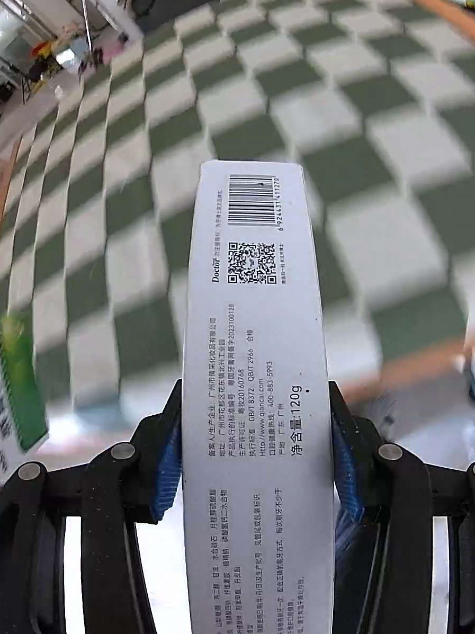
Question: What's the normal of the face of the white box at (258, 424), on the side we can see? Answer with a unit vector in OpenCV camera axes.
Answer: x=-0.01, y=-0.37, z=-0.93

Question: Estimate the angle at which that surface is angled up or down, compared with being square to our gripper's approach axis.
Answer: 38 degrees up

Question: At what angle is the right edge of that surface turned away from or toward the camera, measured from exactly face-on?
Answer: 3 degrees away

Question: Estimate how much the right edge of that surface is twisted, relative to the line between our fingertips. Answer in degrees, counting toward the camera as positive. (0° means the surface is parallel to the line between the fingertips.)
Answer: -3

